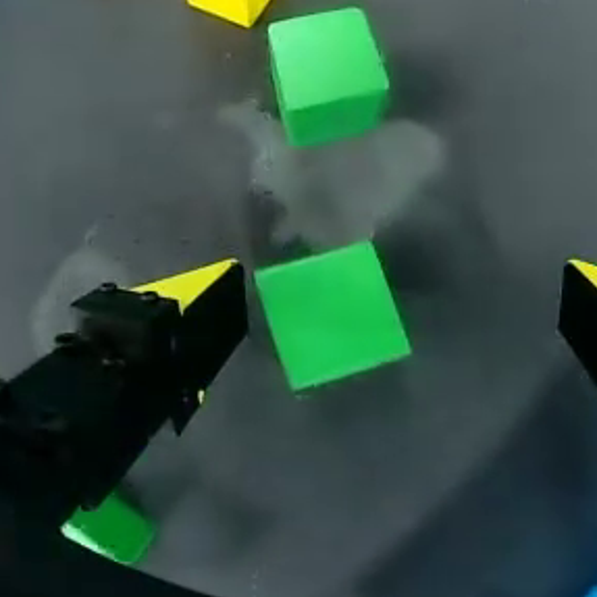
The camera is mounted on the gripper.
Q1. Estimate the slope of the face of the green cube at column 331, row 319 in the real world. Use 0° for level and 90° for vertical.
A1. 2°

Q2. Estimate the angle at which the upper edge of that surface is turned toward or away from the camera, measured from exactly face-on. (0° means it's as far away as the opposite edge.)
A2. 3° toward the camera

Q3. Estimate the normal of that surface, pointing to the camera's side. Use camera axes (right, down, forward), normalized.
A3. [-0.05, 0.01, -1.00]

